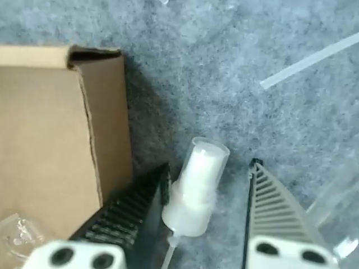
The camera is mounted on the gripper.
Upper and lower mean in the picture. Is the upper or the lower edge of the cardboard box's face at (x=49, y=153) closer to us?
The upper edge.
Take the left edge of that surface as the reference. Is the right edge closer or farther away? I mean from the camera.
Closer.
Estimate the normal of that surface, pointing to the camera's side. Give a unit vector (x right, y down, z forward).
[-0.16, 0.36, -0.92]
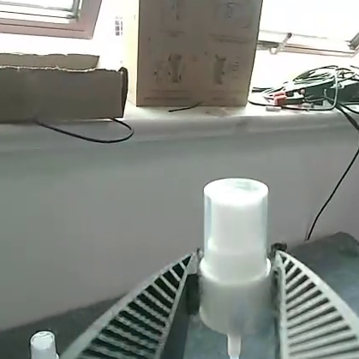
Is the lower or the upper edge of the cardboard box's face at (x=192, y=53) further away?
The lower edge.
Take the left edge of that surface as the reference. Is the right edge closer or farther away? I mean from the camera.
Farther away.
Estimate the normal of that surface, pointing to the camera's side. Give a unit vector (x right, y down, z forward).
[0.42, 0.39, -0.82]
